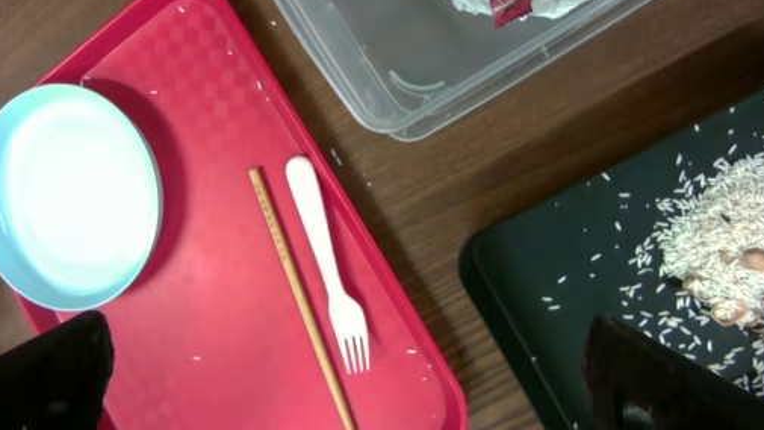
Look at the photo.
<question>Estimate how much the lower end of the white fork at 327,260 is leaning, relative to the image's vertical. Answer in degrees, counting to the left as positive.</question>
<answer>-18</answer>
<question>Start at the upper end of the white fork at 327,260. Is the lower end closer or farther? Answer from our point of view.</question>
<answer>Farther</answer>
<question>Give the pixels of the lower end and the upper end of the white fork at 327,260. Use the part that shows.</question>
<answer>363,371 and 294,157</answer>
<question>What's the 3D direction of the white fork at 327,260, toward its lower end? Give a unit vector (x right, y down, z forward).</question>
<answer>[0.30, 0.95, 0.11]</answer>
